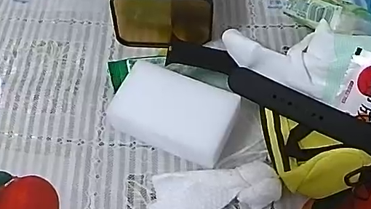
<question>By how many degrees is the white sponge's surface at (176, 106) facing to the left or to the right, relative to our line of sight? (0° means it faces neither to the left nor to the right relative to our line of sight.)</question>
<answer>Left by 6 degrees.</answer>
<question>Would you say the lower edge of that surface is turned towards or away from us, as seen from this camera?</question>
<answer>Towards.</answer>
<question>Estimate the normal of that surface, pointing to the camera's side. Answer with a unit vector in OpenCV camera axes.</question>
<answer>x=-0.08, y=-0.29, z=-0.95</answer>
